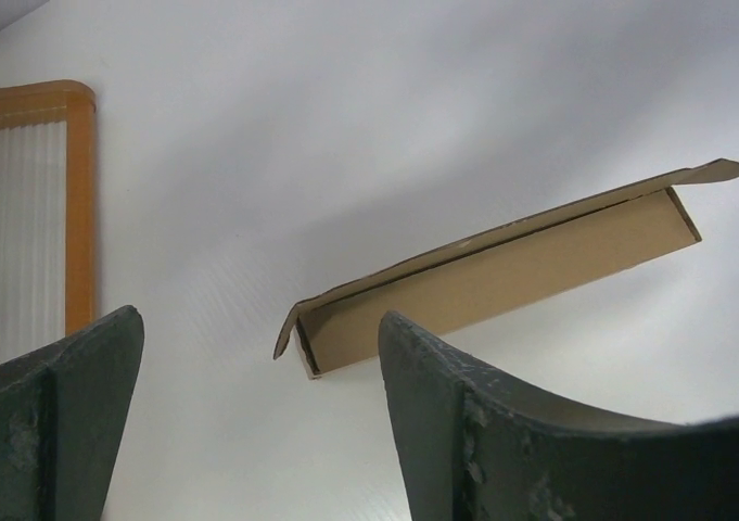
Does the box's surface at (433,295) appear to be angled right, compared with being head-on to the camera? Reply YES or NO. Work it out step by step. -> Normal (right, down, forward): x=0.17, y=-0.01, z=-0.99
Result: YES
